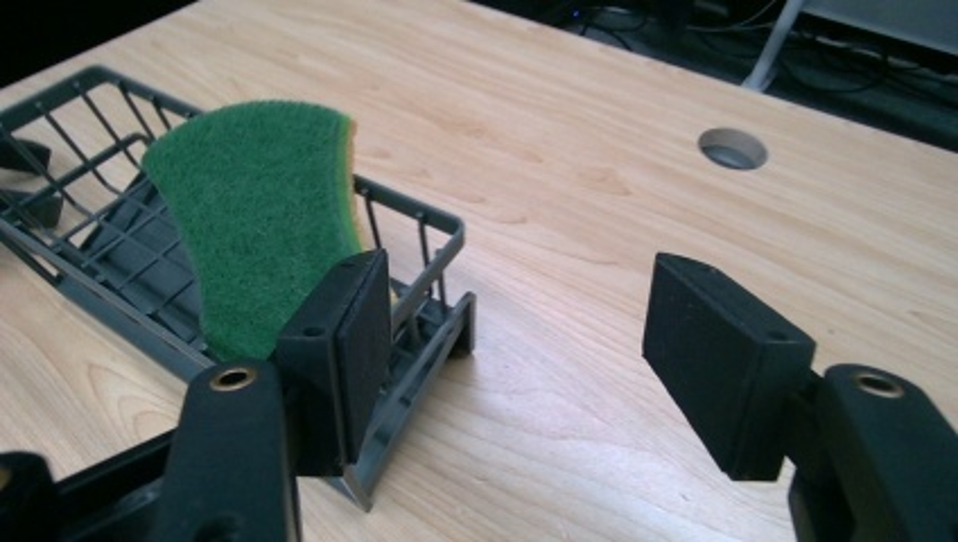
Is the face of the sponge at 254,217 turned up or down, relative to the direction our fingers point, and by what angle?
11 degrees up
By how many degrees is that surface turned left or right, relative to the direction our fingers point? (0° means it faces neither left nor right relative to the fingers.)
4 degrees left
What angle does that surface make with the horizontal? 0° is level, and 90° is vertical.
44 degrees
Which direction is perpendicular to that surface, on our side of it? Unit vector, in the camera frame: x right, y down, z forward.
(-0.06, 0.13, -0.99)
